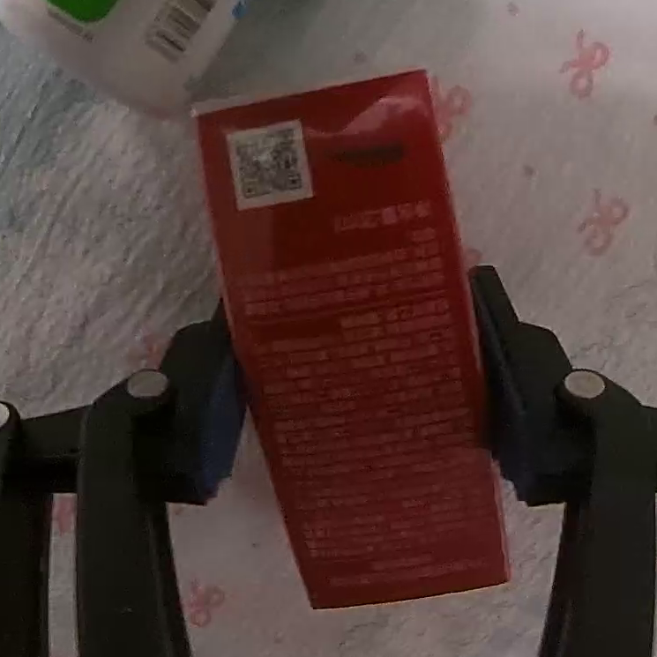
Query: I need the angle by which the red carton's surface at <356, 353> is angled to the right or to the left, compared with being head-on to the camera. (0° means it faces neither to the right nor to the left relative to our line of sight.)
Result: 2° left
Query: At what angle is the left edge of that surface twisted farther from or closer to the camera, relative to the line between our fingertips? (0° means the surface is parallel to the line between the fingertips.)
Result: 2° farther
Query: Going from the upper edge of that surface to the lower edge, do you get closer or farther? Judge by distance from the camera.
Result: farther
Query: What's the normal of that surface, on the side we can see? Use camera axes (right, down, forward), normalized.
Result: [-0.09, 0.27, -0.96]
